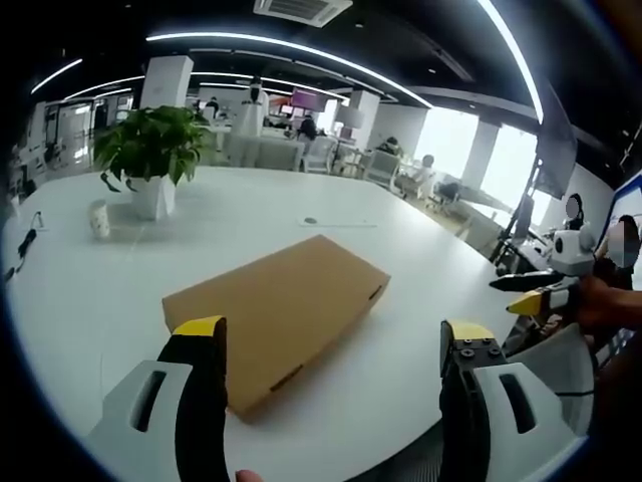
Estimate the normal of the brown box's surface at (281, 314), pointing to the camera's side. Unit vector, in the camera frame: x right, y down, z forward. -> x=0.22, y=-0.83, z=-0.50
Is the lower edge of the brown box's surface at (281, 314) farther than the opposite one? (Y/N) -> N
